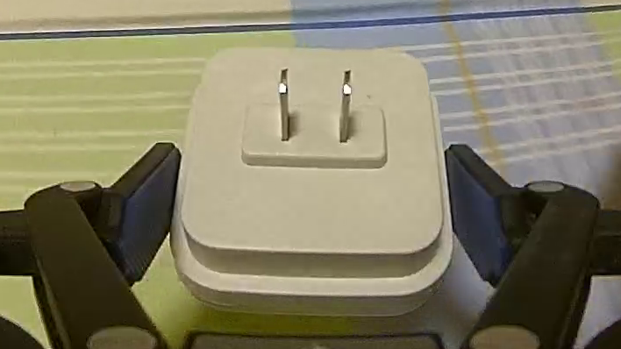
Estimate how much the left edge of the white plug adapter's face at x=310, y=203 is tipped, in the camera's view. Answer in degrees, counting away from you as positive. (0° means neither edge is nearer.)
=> 0
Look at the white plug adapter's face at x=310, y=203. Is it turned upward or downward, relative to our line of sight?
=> Up
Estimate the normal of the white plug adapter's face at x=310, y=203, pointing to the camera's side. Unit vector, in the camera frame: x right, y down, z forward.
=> x=0.00, y=-0.54, z=-0.84
